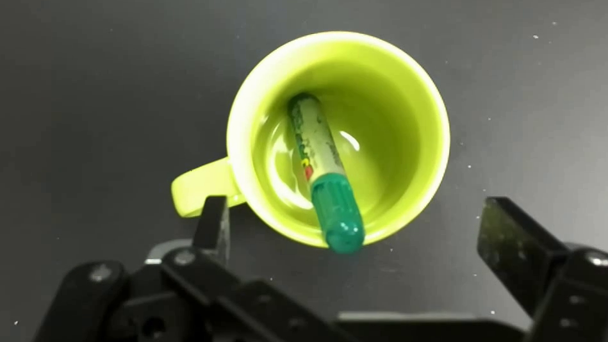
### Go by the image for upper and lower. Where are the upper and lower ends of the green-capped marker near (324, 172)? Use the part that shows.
(298, 94) and (350, 252)

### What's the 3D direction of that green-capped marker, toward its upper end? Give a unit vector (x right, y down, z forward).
(-0.15, -0.56, 0.82)

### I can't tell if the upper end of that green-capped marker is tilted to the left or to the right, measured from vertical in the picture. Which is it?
Left

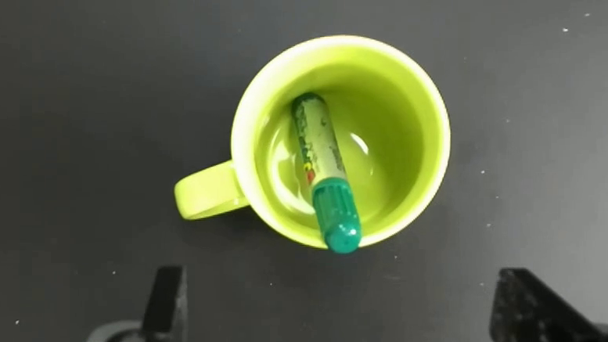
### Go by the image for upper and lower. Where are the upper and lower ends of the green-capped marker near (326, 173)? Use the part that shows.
(306, 93) and (346, 253)

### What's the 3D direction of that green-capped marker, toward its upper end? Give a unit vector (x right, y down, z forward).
(-0.11, -0.55, 0.83)

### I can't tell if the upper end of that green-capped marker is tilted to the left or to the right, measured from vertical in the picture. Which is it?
Left

